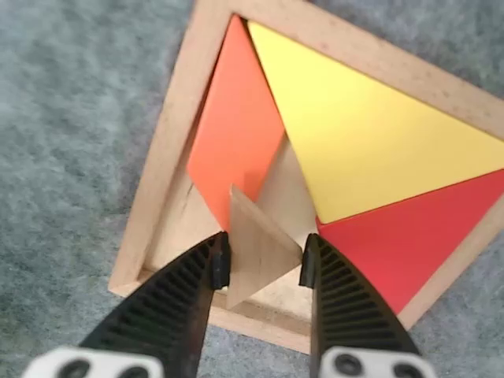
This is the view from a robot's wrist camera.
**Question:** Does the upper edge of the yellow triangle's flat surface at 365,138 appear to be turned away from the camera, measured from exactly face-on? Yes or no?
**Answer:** no

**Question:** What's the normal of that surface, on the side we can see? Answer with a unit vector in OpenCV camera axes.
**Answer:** (-0.02, 0.45, -0.89)

